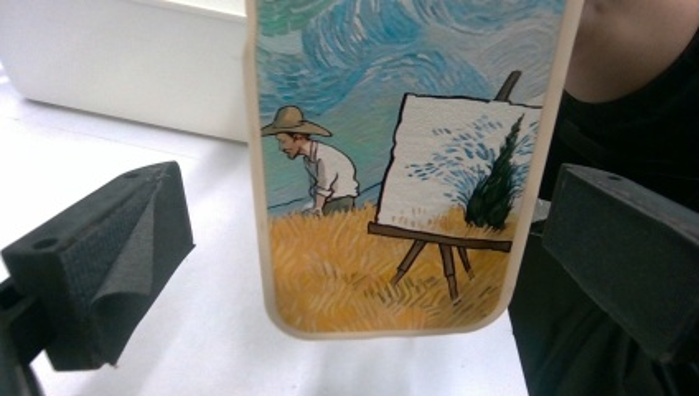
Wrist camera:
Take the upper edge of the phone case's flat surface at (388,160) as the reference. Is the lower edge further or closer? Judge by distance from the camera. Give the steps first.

Normal (right, down, forward): (0.02, 0.35, -0.94)
Result: further

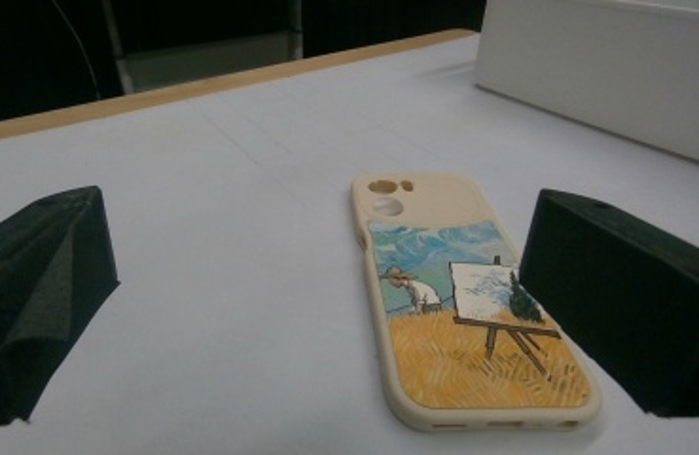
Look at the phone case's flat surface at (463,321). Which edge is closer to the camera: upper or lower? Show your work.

Normal (right, down, forward): (0.06, -0.78, -0.62)
Result: the lower edge

